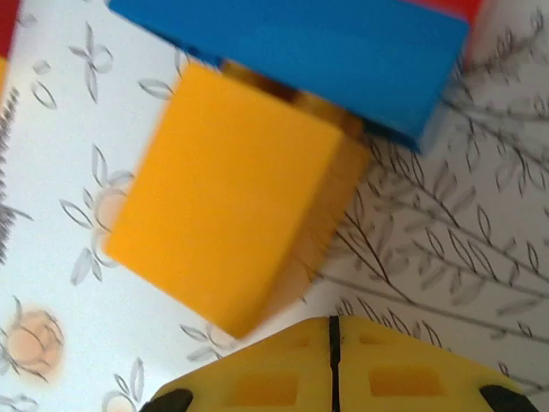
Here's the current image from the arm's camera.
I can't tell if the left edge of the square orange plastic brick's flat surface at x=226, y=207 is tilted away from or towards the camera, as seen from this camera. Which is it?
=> Away.
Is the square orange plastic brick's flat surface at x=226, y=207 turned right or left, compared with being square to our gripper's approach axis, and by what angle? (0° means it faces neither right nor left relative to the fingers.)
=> Left by 14°.
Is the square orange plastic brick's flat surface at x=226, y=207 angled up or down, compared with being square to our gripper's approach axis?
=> Up.
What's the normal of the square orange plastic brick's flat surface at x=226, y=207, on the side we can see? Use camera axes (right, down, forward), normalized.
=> [-0.33, 0.01, -0.94]
